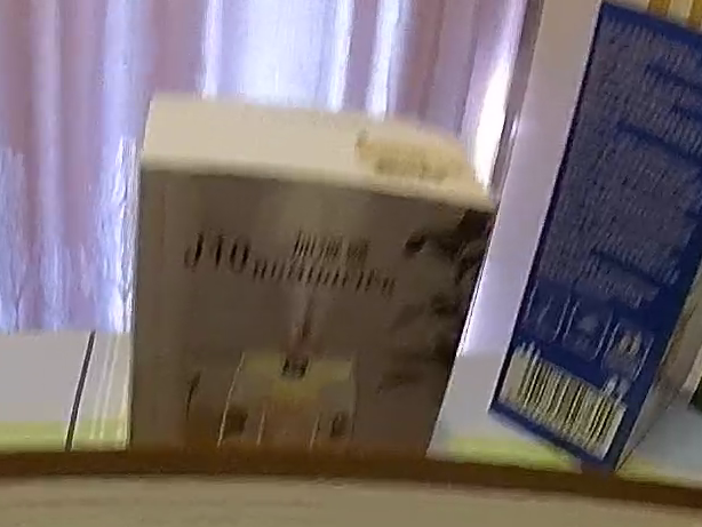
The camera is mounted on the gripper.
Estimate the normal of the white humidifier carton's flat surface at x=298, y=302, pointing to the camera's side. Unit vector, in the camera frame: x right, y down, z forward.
x=0.15, y=0.38, z=-0.91
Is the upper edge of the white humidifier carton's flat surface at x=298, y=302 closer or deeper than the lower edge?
Closer
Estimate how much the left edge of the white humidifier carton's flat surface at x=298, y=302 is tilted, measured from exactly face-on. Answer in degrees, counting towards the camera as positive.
6
